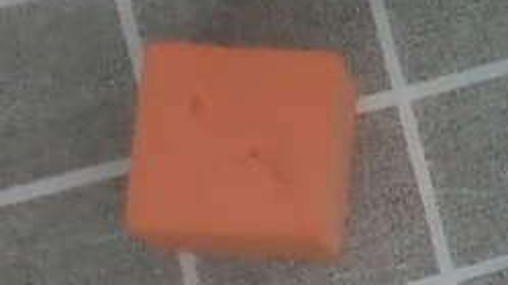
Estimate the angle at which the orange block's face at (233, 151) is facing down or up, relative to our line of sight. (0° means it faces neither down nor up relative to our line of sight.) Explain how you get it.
Normal (right, down, forward): (-0.10, -0.21, -0.97)
Result: 12° up

